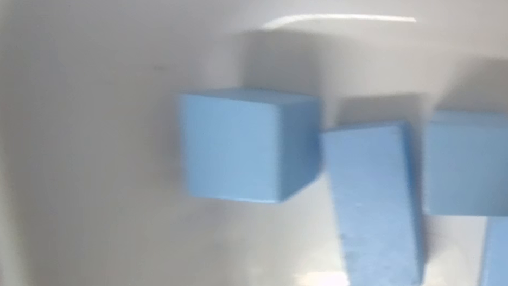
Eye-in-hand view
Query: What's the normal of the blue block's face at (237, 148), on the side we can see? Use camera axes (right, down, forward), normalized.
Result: (-0.48, 0.19, -0.86)
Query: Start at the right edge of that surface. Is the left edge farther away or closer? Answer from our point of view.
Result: farther away
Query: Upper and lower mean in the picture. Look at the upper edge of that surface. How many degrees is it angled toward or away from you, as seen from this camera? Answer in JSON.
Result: {"direction": "toward", "degrees": 13}
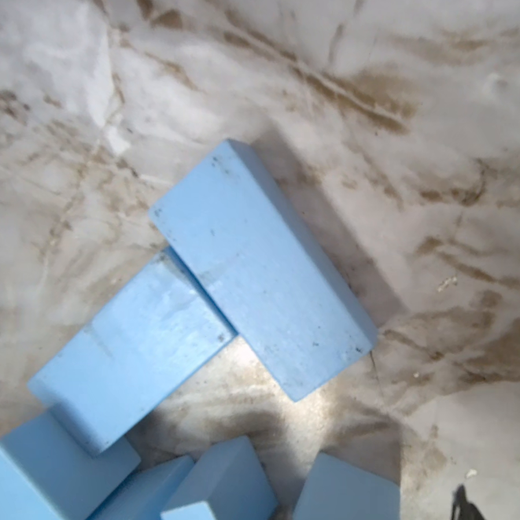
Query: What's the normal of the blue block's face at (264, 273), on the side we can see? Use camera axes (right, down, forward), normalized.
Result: (-0.35, 0.16, -0.92)
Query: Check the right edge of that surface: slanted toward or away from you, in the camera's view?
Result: toward
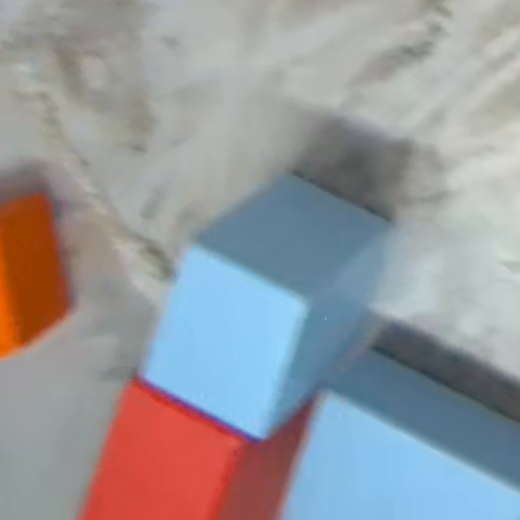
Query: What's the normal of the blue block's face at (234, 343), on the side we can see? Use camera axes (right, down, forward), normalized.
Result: (-0.59, 0.39, -0.71)
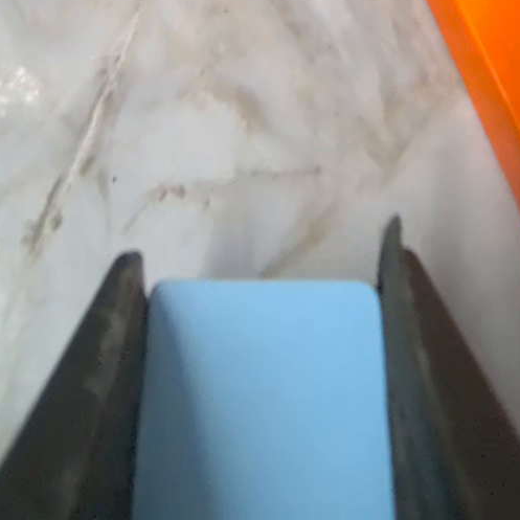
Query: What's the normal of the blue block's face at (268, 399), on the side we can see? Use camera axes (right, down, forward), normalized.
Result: (0.03, -0.20, -0.98)
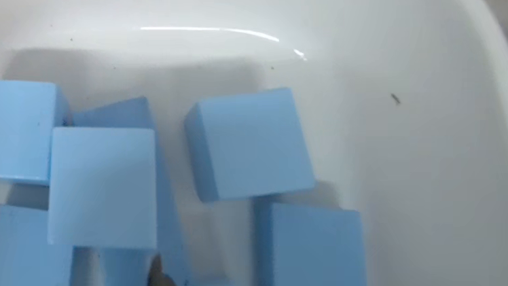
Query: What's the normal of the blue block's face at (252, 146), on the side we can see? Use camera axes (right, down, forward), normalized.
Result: (0.33, -0.11, -0.94)
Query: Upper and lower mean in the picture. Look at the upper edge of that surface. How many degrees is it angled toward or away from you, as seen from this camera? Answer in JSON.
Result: {"direction": "away", "degrees": 6}
